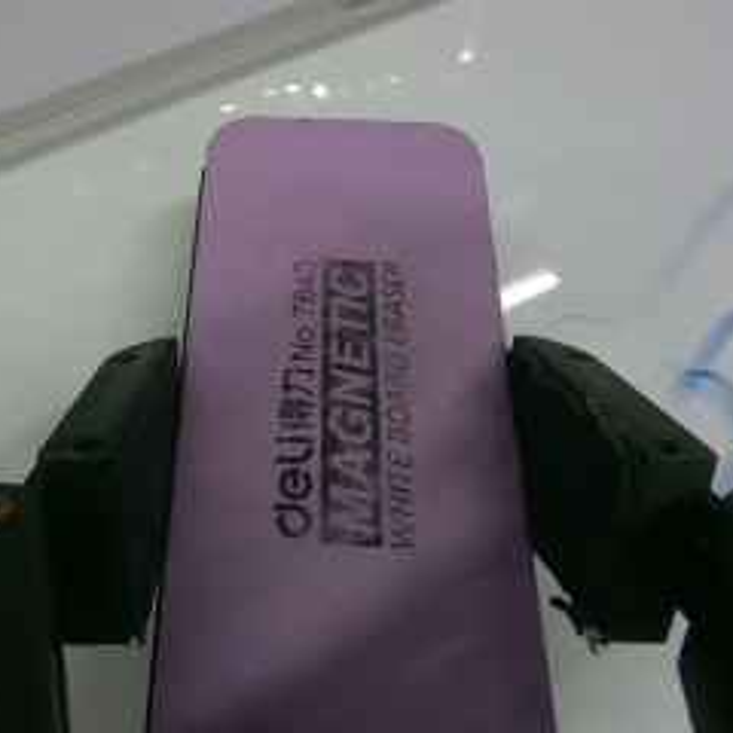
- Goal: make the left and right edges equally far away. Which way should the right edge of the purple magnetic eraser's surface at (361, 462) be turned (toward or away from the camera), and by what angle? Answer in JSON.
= {"turn": "toward", "degrees": 8}
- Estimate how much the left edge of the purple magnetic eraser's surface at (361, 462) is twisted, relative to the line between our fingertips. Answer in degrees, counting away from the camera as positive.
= -1
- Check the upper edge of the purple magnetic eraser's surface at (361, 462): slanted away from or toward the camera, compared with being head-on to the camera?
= Away
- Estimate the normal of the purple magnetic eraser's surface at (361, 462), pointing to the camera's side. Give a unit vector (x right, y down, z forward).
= (0.13, -0.42, -0.90)
